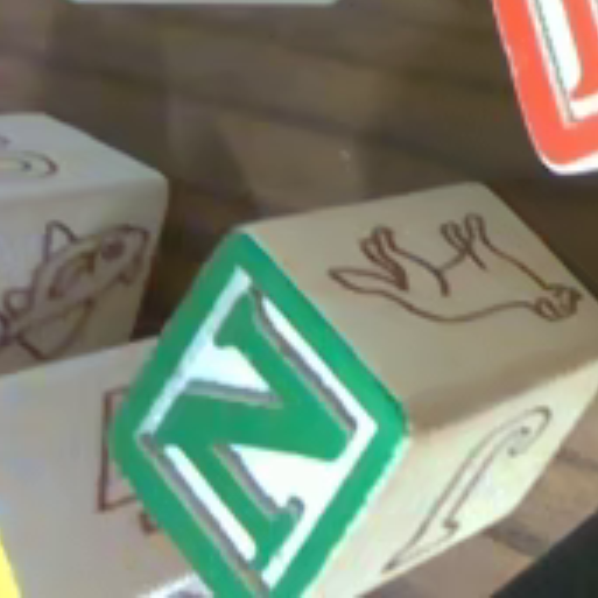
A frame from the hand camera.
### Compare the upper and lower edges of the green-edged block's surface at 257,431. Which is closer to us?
the upper edge

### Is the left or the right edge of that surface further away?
the left edge

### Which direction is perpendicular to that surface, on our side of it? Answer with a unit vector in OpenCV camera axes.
[-0.77, 0.16, -0.61]

